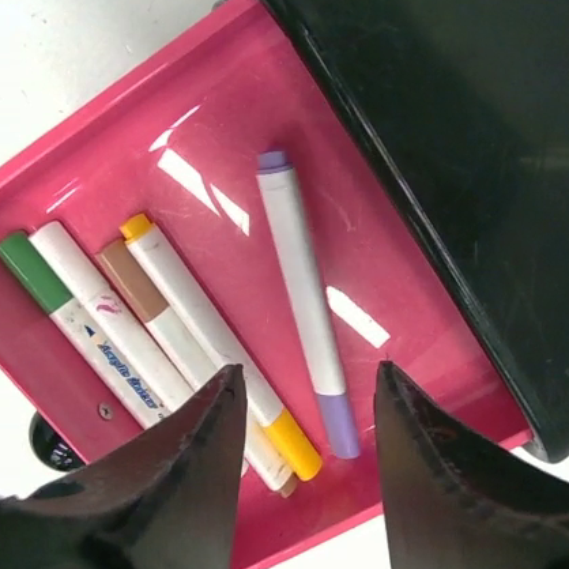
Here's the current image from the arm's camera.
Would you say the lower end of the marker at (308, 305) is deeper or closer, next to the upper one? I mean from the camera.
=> deeper
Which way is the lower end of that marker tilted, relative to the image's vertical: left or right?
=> right
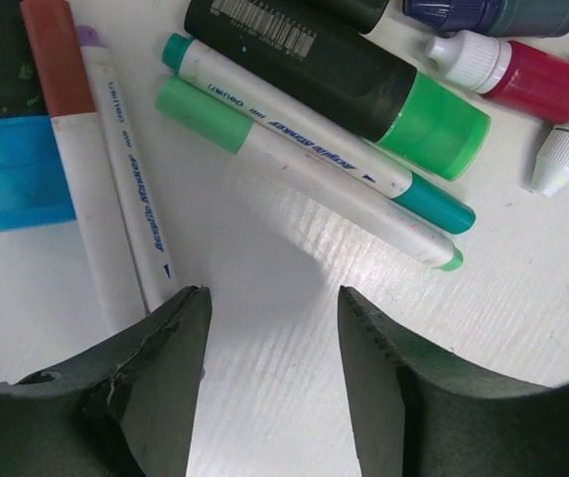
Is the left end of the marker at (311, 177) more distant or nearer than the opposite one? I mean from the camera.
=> nearer
